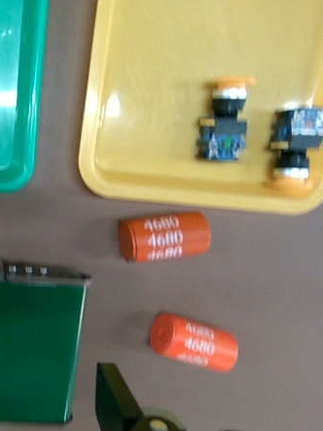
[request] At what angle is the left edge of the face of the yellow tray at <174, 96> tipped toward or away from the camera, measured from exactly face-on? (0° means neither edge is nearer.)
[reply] Toward the camera by 25 degrees.
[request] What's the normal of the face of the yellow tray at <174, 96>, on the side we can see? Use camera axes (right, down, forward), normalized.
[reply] [0.40, 0.21, -0.89]
